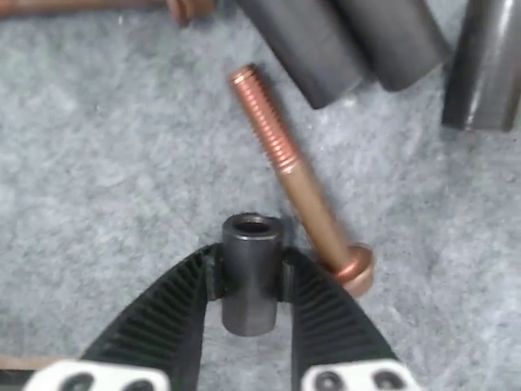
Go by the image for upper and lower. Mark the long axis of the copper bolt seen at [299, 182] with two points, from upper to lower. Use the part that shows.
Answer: [239, 69] and [360, 295]
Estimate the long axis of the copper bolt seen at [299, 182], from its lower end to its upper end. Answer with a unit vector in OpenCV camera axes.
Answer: [-0.48, -0.83, -0.27]
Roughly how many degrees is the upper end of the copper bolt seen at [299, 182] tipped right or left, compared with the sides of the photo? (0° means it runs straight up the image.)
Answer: Left by 28°
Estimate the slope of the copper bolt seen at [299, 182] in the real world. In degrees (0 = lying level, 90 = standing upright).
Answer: 2°
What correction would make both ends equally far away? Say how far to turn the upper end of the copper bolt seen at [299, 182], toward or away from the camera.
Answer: Turn it away from the camera by 19°
